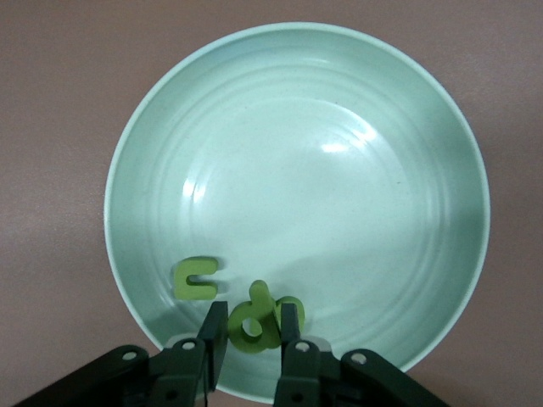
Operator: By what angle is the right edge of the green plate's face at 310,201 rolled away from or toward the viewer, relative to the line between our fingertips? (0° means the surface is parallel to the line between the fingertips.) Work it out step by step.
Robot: Normal (right, down, forward): [-0.02, 0.09, -1.00]
Line between the fingertips: [1.00, -0.02, -0.01]
Result: 1 degree toward.
